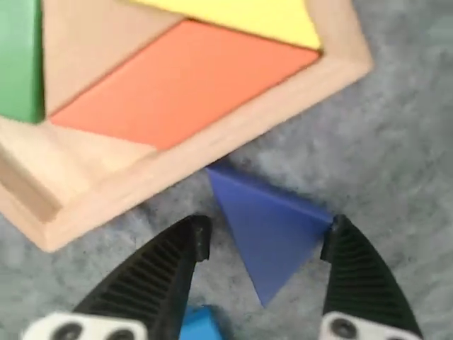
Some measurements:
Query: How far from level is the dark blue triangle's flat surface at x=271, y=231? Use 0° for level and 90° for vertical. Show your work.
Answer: Normal (right, down, forward): (0.01, 0.47, -0.88)
Up: (0.00, 0.46, -0.89)
Result: 1 degree
